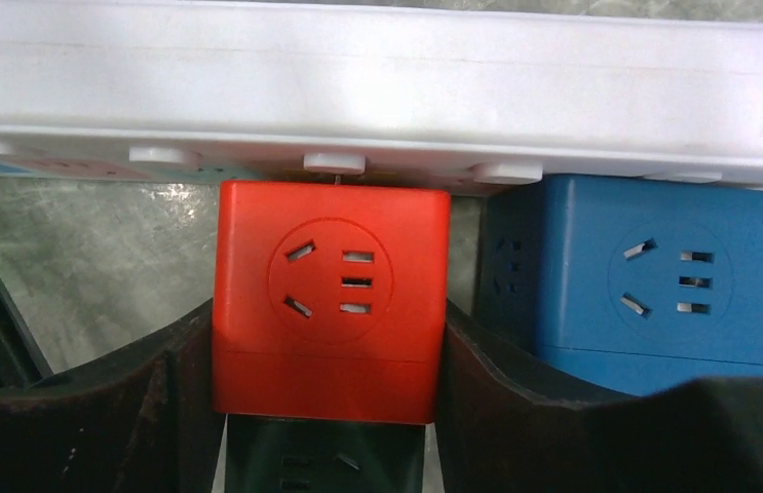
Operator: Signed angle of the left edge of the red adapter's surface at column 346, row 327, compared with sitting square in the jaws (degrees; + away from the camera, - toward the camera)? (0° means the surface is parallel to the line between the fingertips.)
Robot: 0
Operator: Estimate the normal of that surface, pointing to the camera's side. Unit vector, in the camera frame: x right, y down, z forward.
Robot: x=0.06, y=0.04, z=-1.00
